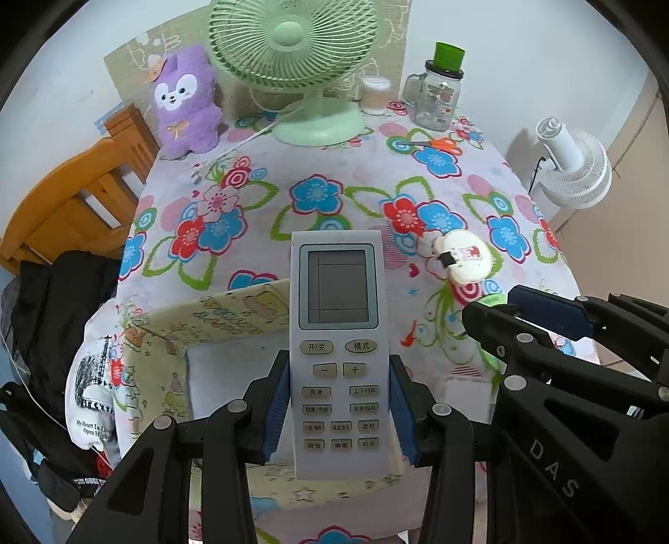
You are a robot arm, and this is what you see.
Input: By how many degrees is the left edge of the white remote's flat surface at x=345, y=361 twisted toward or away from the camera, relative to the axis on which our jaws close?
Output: 0°
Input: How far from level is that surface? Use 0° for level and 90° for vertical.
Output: 10°
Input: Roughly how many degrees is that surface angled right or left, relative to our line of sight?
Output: right by 2°
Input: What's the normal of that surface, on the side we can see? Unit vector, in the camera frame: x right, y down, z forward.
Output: [0.00, -0.29, -0.96]
